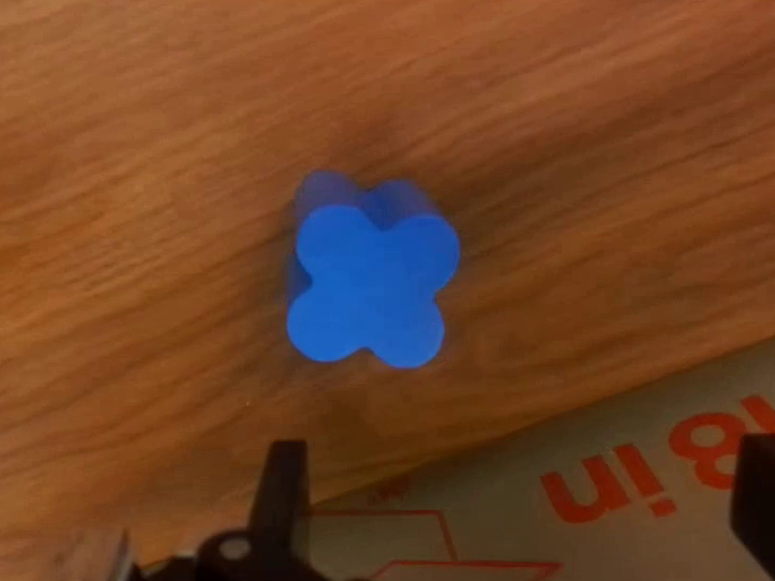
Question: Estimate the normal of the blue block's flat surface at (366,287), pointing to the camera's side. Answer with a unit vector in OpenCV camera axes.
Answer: [0.06, 0.31, -0.95]

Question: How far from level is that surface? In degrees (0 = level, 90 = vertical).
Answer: 2°

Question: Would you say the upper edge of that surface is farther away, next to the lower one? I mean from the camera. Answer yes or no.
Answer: No

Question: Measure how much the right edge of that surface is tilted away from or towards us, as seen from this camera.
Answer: Away from us by 2°

